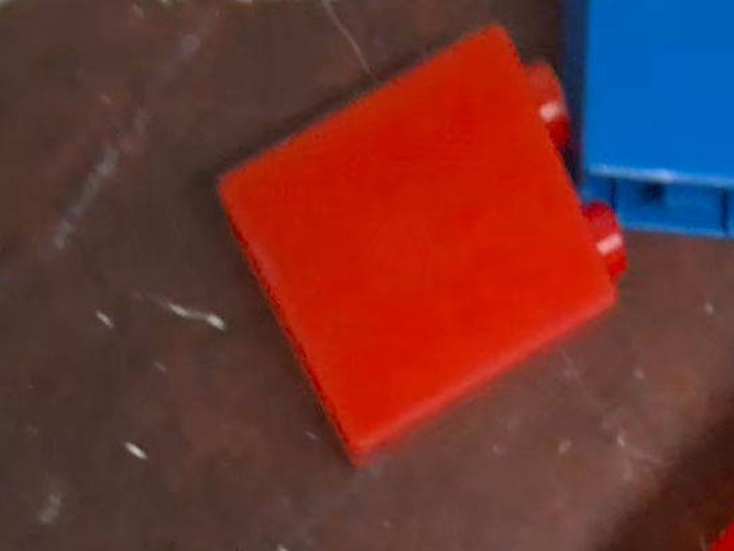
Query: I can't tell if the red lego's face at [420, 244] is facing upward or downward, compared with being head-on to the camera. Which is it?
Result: upward
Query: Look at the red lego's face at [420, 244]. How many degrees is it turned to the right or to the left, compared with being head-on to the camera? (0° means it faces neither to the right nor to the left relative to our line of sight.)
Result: 3° to the right
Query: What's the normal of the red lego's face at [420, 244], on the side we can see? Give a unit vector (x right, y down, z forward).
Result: x=-0.01, y=-0.30, z=-0.95
